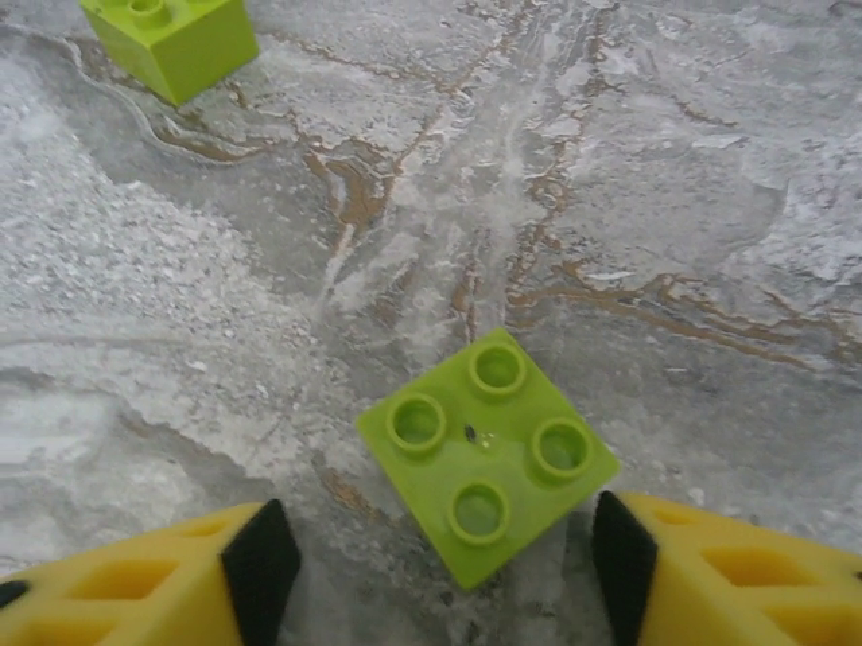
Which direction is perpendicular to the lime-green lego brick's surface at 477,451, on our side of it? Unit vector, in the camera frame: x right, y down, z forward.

(-0.04, -0.45, -0.89)

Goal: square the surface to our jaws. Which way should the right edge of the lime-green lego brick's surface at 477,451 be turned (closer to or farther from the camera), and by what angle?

Turn it farther from the camera by 2°.

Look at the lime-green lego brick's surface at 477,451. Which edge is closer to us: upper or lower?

Lower.

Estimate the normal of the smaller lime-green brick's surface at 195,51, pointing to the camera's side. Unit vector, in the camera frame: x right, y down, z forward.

(0.76, 0.56, -0.31)

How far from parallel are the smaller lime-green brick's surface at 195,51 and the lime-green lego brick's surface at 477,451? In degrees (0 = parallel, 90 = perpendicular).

89°.

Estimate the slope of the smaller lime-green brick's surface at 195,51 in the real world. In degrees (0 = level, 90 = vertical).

90°.

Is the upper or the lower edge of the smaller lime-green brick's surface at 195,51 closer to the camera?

Upper.

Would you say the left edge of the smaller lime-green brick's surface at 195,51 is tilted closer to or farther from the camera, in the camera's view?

Closer.

